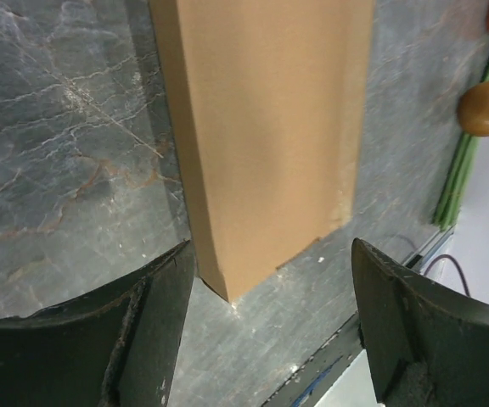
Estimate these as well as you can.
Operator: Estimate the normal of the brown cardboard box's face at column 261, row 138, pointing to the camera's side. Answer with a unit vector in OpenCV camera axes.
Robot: (0.62, 0.35, -0.70)
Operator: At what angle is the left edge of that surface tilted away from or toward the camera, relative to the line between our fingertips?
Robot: Toward the camera by 43°
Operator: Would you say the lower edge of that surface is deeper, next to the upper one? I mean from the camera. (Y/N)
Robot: Y
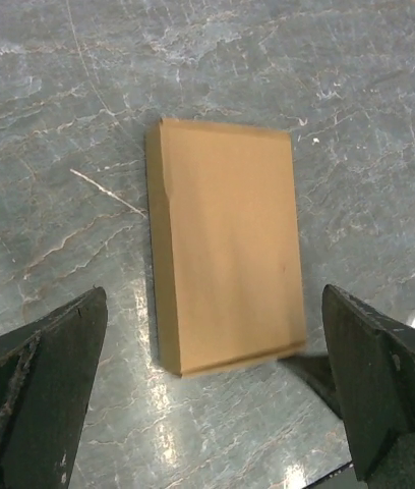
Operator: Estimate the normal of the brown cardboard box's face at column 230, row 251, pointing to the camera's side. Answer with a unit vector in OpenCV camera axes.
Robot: (0.49, -0.07, -0.87)
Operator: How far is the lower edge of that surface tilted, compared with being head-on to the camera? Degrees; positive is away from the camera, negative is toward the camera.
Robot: -4
